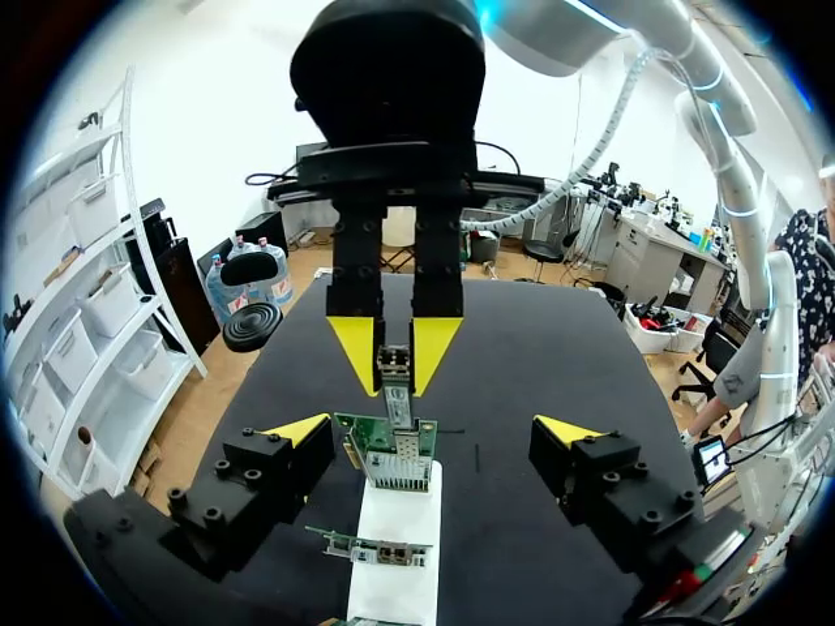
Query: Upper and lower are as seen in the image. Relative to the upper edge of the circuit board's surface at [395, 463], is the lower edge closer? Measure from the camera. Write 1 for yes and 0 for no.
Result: 0
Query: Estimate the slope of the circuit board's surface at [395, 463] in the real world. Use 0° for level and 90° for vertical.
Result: 90°
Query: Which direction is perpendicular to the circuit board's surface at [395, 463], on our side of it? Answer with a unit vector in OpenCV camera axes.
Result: (-0.07, 0.60, -0.80)
